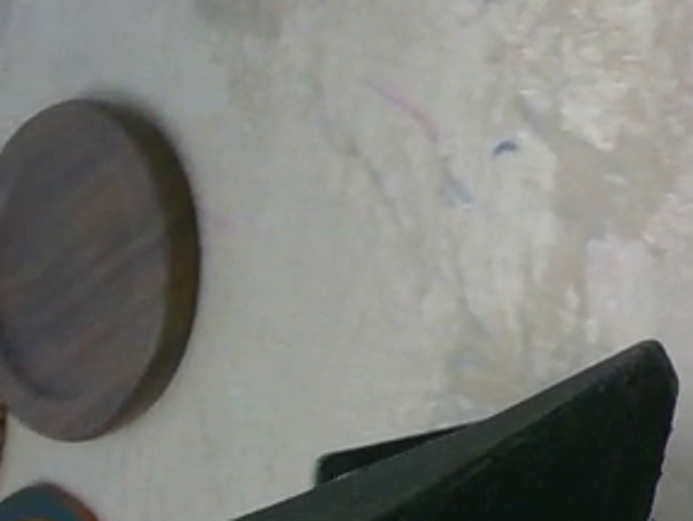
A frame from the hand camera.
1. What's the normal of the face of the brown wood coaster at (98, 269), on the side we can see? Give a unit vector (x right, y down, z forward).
[-0.83, 0.02, -0.56]
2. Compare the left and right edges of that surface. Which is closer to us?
The right edge.
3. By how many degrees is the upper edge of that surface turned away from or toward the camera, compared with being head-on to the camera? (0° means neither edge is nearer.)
Toward the camera by 3°.
